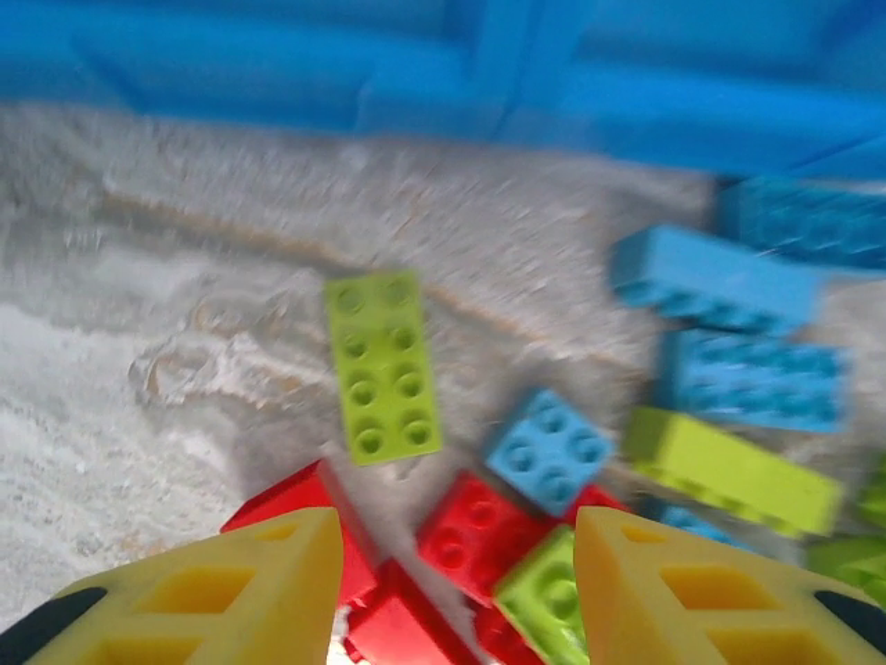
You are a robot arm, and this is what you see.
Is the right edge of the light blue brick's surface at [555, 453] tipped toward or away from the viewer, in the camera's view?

away from the viewer

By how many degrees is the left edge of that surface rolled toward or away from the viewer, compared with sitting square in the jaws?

8 deg toward the viewer

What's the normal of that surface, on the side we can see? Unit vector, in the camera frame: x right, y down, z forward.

x=0.12, y=-0.08, z=-0.99

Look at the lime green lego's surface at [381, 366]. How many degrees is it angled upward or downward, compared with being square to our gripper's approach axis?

30 deg upward

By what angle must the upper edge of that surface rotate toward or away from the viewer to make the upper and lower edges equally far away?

turn it 1 deg toward the viewer

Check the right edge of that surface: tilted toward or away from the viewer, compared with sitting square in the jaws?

away from the viewer

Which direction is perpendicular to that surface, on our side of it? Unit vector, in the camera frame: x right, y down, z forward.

x=0.16, y=-0.08, z=-0.98

